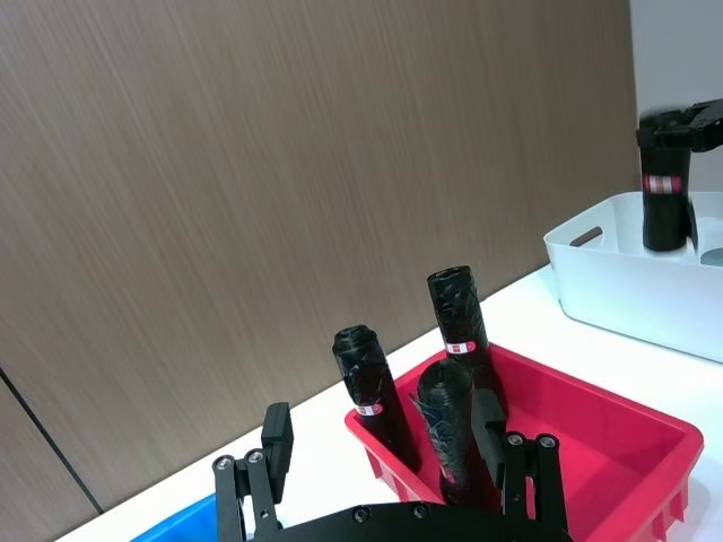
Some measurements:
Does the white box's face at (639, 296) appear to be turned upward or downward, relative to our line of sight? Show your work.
Normal (right, down, forward): [-0.80, 0.49, -0.34]
Result: down
